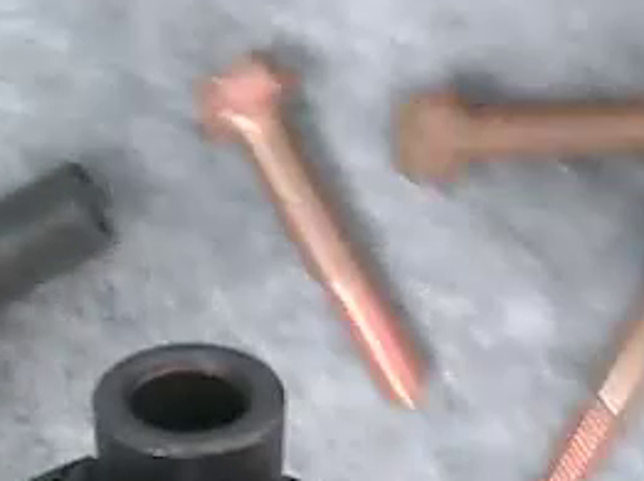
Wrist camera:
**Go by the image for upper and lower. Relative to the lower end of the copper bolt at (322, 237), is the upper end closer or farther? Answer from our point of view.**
closer

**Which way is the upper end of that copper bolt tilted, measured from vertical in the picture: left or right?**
left

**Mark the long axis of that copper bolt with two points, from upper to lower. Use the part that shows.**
(225, 70) and (417, 403)

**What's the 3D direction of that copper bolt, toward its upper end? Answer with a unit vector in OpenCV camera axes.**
x=-0.48, y=-0.83, z=-0.27

